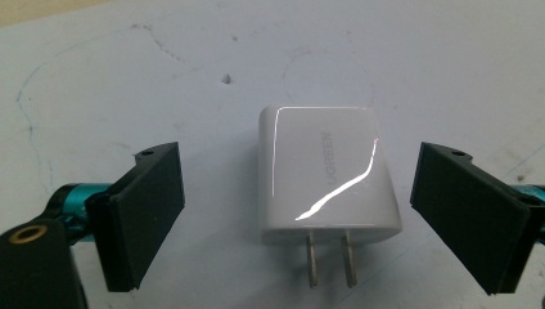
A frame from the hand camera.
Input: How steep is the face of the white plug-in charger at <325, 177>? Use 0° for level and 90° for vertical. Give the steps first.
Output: Normal (right, down, forward): [0.06, -0.47, -0.88]
Up: [0.06, -0.48, -0.87]
Result: 1 deg
